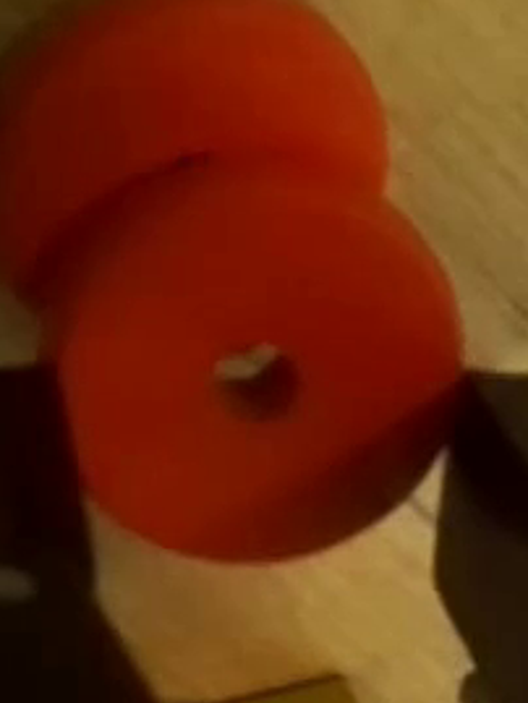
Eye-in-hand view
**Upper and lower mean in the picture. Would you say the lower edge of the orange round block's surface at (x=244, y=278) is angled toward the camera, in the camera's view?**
No.

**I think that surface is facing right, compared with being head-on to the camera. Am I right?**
Yes.

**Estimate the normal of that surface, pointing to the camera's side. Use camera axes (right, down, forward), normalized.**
x=0.26, y=0.39, z=-0.89

